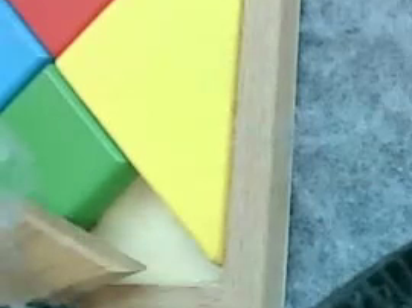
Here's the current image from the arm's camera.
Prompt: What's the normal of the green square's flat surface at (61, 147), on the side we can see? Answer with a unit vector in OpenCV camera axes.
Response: [-0.57, -0.15, -0.80]

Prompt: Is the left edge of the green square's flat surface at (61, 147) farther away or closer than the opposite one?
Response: Farther away.

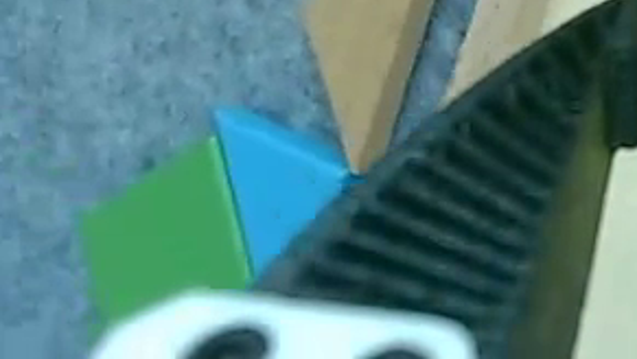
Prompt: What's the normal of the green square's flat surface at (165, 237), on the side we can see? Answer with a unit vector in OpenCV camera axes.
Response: [-0.62, 0.00, -0.79]

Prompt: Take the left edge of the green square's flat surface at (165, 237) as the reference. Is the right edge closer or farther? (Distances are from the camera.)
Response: Closer.

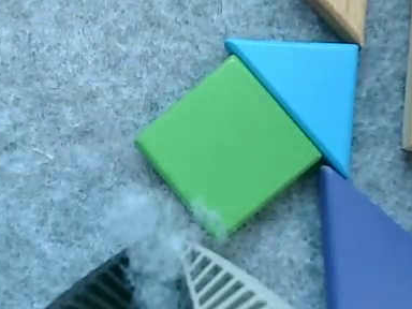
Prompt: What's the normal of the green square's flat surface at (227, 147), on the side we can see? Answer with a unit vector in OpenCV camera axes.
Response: [-0.04, -0.13, -0.99]

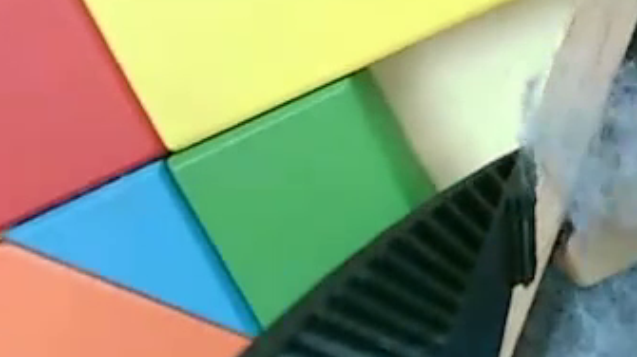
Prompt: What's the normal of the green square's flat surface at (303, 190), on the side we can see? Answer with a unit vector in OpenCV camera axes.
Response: [-0.40, 0.39, -0.83]

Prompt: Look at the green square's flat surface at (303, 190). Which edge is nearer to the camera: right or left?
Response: The right edge.

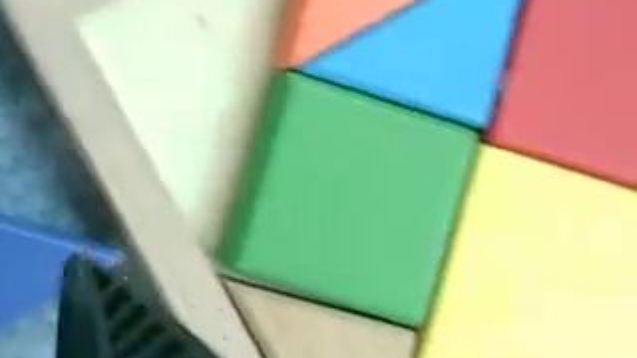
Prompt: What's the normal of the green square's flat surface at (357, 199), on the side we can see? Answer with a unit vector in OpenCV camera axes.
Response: [0.38, 0.09, -0.92]

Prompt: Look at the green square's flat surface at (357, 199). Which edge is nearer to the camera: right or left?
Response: The left edge.

